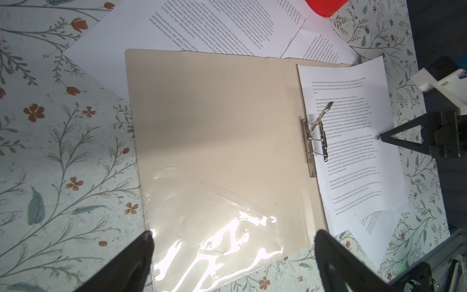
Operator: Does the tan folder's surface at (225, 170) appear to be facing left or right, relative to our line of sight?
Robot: right
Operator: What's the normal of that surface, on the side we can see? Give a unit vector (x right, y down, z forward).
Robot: (0.35, -0.09, -0.93)
